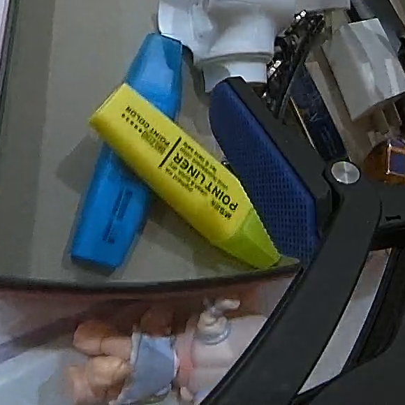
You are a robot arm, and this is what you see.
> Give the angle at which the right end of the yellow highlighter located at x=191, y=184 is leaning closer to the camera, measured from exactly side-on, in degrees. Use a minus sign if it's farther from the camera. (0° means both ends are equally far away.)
-18
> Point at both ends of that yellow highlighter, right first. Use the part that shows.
x=276, y=263 and x=105, y=101
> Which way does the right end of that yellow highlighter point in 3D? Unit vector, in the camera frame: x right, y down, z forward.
[0.68, 0.66, 0.33]
